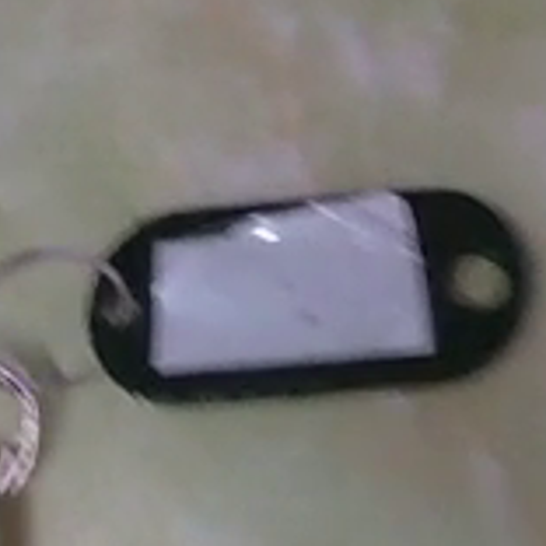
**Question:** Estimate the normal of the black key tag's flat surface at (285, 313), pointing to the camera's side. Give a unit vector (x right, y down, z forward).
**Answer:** [-0.24, -0.16, -0.96]

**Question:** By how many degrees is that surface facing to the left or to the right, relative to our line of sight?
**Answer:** left by 14 degrees

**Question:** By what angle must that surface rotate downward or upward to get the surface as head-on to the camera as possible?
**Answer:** turn it down by 8 degrees

